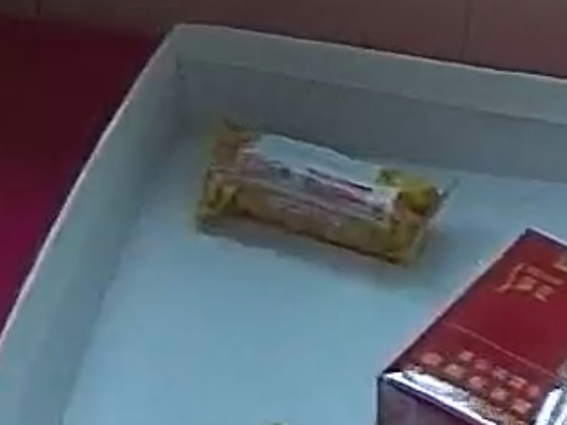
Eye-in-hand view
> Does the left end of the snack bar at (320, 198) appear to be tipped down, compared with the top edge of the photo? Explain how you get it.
Ends: left (204, 166); right (437, 227)
Result: no
